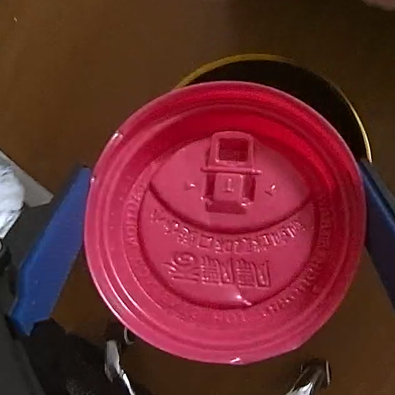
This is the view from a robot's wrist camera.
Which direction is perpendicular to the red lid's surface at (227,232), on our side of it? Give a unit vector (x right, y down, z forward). [-0.14, -0.30, -0.94]
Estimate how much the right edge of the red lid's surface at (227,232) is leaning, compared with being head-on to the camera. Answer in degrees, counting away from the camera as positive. -4
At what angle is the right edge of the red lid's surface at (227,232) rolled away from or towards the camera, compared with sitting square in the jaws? 5° towards the camera
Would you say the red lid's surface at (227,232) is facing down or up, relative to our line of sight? up
